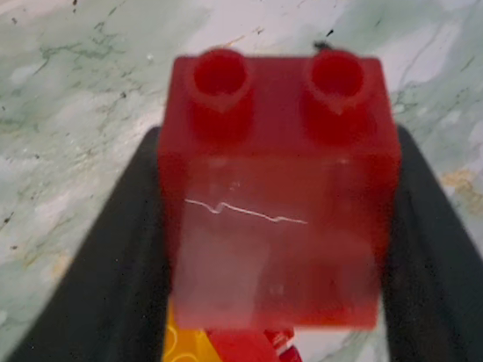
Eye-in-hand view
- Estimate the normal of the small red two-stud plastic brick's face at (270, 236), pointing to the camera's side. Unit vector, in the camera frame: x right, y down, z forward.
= (-0.02, 0.76, -0.65)
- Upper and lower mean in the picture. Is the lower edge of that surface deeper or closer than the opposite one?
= deeper
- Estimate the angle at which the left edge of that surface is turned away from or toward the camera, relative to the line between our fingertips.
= 1 deg toward
